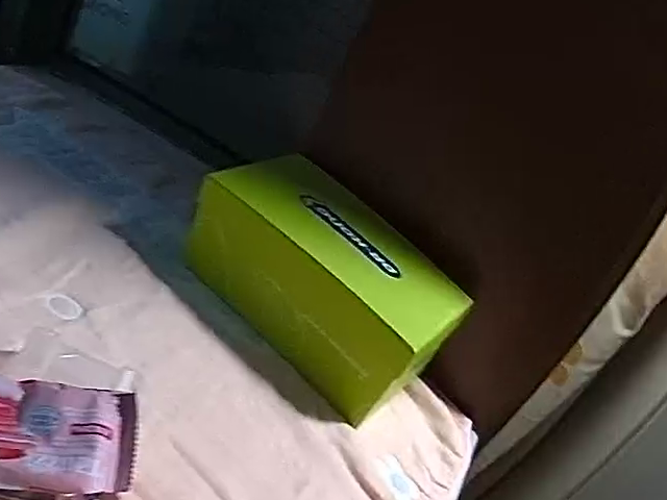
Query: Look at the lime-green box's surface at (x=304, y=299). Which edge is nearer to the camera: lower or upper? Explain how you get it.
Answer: Normal (right, down, forward): (-0.49, 0.21, -0.85)
Result: the upper edge
